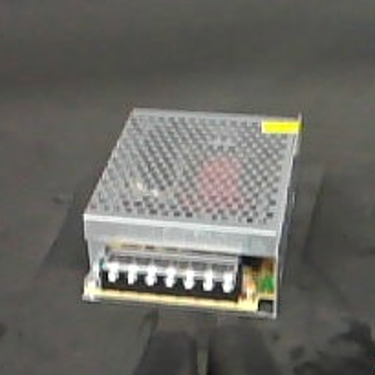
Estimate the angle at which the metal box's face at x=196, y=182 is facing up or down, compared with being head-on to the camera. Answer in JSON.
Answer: {"direction": "up", "degrees": 56}
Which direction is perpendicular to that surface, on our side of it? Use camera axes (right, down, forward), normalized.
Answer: x=-0.04, y=-0.83, z=-0.56
